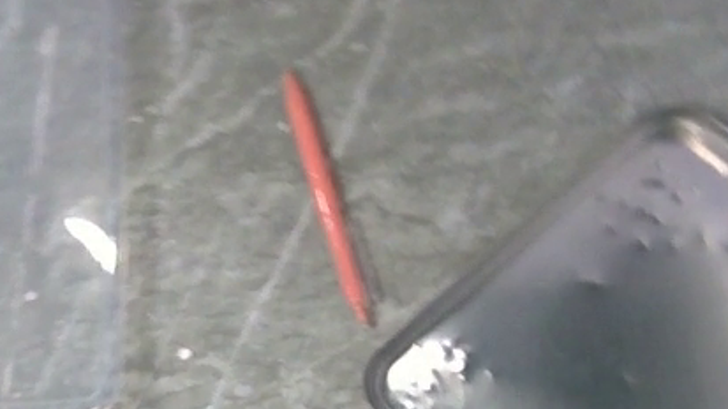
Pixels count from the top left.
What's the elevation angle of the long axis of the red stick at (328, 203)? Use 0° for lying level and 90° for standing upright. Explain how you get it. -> Ends: lower (365, 328); upper (288, 70)
Axis, upper to lower (right, down, forward): x=0.29, y=0.88, z=-0.39
Up: x=-0.24, y=-0.33, z=-0.91
Result: 0°
